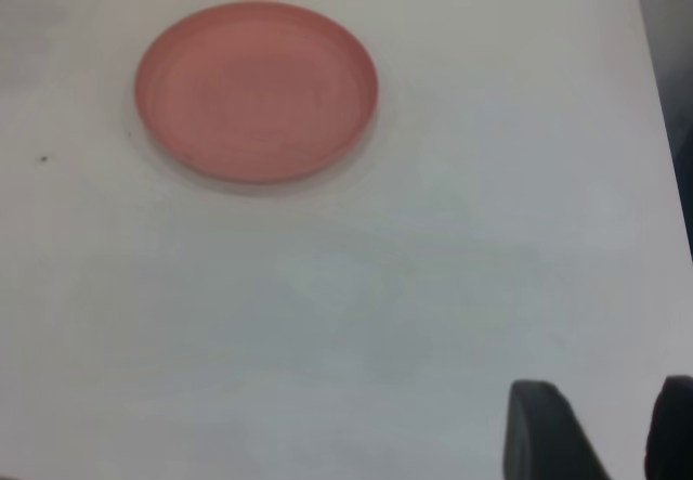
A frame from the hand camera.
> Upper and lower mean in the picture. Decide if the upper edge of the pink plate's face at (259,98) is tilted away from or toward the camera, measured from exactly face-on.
away from the camera
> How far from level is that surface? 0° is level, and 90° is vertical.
1 deg
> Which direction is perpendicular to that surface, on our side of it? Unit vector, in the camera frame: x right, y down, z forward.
(0.06, -0.52, -0.85)
